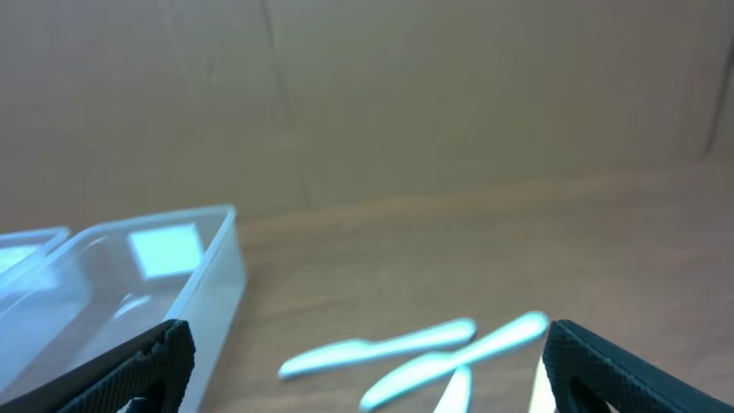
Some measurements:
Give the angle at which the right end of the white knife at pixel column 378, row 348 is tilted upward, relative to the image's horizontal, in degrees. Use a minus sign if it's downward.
11
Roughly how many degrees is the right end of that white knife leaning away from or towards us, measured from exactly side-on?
0 degrees.
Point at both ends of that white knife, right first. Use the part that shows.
column 477, row 329 and column 277, row 367
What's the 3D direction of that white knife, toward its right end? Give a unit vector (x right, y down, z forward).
(0.98, -0.18, 0.04)
